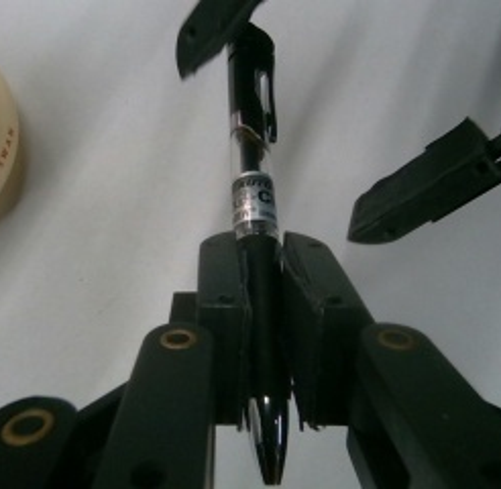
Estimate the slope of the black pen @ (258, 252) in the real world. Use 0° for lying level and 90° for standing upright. 7 deg
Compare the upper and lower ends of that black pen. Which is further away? upper
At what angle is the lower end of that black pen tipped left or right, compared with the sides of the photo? 3 deg right
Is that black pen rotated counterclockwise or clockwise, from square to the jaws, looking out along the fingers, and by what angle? 1 deg counterclockwise
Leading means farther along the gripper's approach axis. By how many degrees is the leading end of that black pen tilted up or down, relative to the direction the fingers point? 51 deg up
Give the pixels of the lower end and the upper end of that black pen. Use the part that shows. (272, 483) and (244, 25)
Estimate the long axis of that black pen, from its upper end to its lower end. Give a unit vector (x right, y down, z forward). x=0.05, y=0.93, z=-0.37
